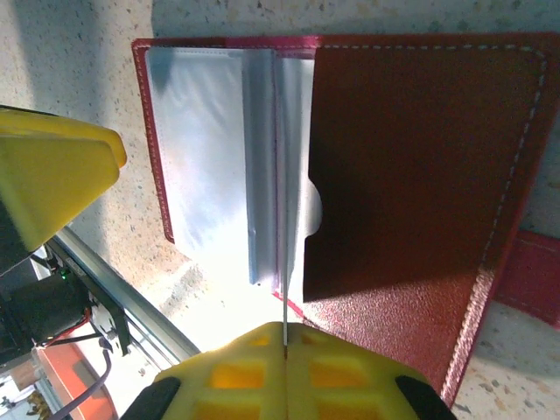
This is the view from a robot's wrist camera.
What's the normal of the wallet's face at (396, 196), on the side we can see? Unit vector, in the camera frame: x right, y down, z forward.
(-0.68, 0.31, -0.67)

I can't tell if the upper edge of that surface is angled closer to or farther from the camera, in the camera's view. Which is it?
closer to the camera

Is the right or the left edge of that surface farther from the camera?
the left edge

